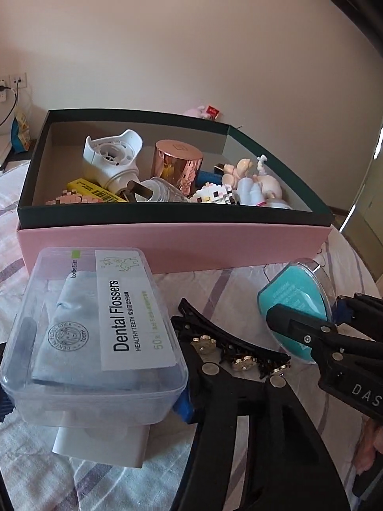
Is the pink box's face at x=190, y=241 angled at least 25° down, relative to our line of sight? Yes.
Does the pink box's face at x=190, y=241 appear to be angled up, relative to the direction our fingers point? No.
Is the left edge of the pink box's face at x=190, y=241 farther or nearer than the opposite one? Nearer.
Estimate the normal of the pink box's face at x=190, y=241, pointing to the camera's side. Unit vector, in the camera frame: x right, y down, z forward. [0.35, 0.72, -0.60]
